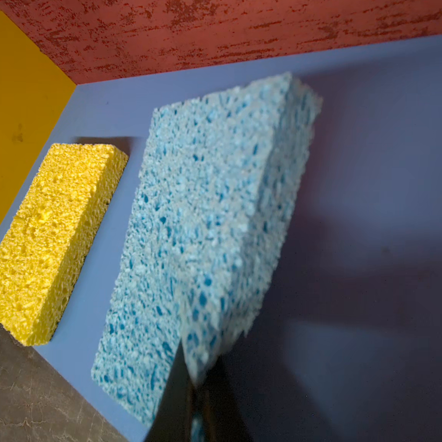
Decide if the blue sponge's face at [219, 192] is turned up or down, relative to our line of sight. Up
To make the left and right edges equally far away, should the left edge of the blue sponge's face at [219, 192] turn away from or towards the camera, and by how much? Turn it 47° towards the camera
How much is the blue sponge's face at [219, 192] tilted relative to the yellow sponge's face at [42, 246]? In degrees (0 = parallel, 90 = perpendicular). 26°
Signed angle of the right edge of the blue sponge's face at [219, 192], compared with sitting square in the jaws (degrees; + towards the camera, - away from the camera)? 52
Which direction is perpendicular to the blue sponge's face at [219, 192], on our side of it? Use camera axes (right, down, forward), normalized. [-0.71, -0.16, -0.68]
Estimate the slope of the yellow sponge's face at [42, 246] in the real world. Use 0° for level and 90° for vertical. 1°
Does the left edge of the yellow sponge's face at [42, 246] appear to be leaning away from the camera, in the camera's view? Yes
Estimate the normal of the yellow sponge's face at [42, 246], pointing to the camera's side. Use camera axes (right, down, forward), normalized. [-0.35, -0.35, -0.87]
